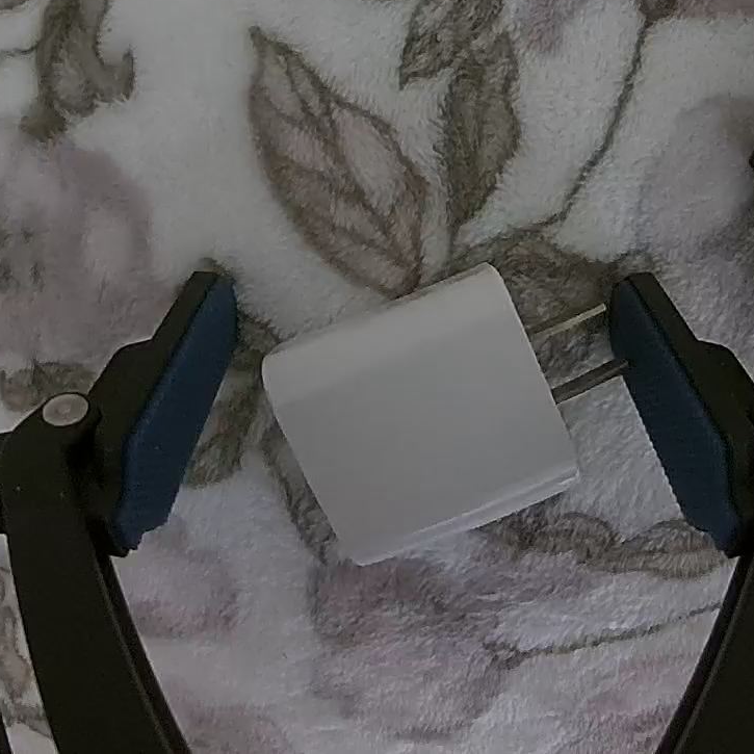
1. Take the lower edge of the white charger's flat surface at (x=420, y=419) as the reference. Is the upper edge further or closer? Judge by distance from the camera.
Closer
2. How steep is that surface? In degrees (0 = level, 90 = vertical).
12 degrees
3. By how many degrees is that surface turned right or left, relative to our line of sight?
Right by 5 degrees
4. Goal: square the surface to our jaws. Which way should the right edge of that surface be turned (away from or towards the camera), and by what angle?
Turn it towards the camera by 4 degrees
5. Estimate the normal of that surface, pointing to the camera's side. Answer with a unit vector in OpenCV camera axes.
[0.02, 0.09, -1.00]
